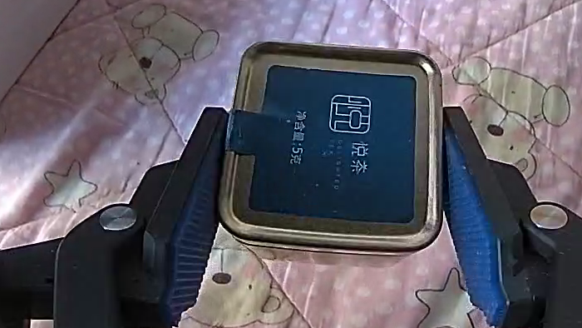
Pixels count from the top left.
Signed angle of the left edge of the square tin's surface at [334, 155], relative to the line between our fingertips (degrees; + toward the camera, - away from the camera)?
0
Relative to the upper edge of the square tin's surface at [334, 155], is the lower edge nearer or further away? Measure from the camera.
nearer
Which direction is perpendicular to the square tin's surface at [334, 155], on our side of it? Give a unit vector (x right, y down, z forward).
(-0.07, -0.26, -0.96)
